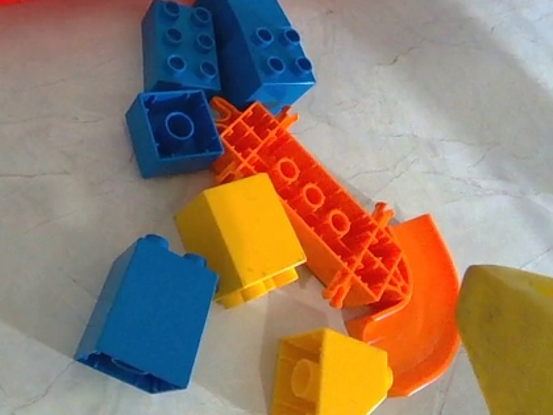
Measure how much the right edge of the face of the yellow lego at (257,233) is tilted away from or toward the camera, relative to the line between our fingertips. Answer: away from the camera by 22 deg
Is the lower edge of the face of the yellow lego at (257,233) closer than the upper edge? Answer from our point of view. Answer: yes
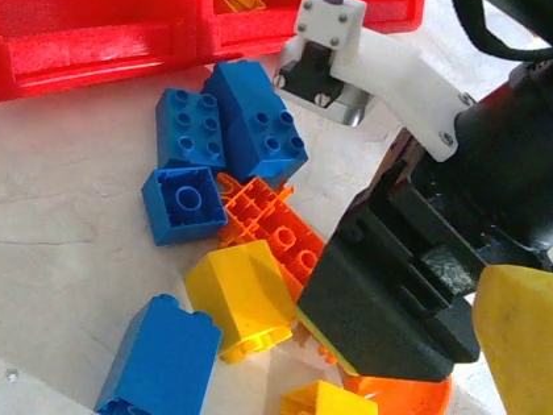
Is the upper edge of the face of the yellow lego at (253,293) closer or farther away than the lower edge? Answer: farther away
